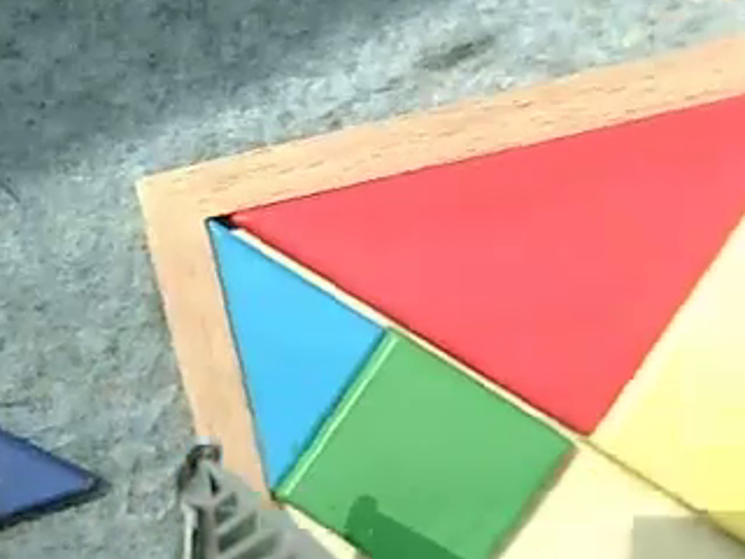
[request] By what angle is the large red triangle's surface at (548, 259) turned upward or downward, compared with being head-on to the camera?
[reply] 1 degree upward
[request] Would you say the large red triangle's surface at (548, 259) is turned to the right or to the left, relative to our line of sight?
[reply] to the right
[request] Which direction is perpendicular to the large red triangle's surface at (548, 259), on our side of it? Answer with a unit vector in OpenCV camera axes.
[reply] (0.24, 0.00, -0.97)
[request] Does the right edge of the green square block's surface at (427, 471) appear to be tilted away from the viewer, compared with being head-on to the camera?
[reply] yes
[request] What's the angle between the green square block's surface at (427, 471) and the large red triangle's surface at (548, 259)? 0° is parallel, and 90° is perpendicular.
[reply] 1 degree
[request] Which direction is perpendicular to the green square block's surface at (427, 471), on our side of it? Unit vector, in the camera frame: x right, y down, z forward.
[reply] (0.22, 0.02, -0.97)
